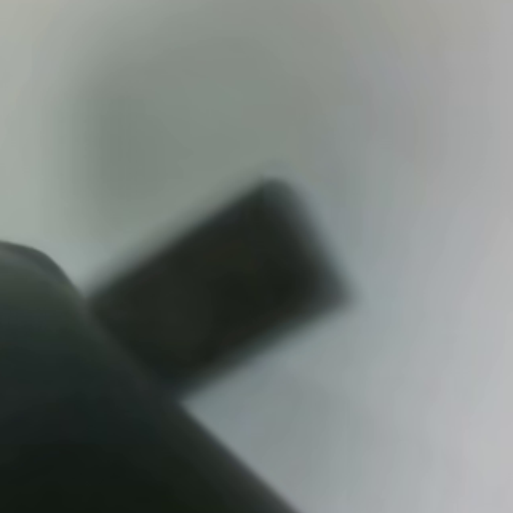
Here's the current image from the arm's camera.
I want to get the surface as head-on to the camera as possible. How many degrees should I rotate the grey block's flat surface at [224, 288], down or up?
turn it 4 deg down

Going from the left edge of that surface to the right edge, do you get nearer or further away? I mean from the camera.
nearer

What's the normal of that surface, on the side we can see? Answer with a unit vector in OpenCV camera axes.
x=-0.39, y=-0.09, z=-0.92

